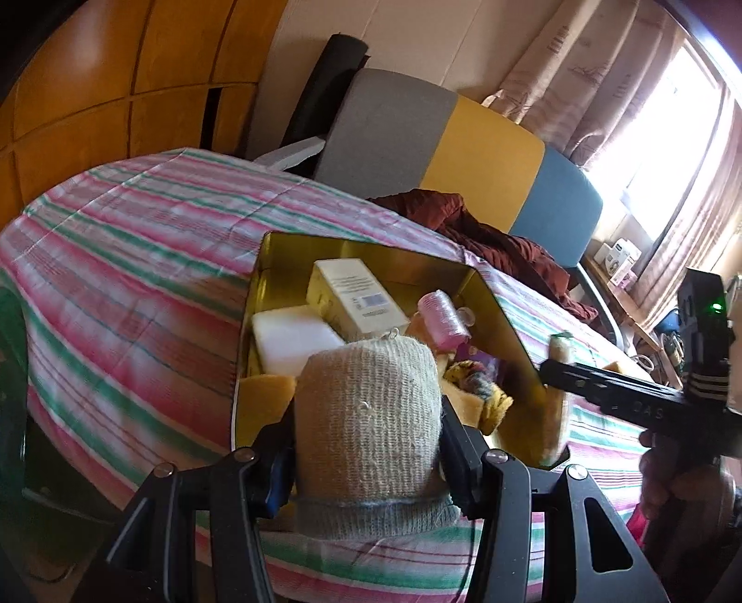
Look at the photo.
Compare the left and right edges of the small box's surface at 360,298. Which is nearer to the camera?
The left edge.
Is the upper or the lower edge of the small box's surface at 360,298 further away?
The upper edge.
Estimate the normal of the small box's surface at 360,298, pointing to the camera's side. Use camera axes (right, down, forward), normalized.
(0.29, -0.72, -0.63)
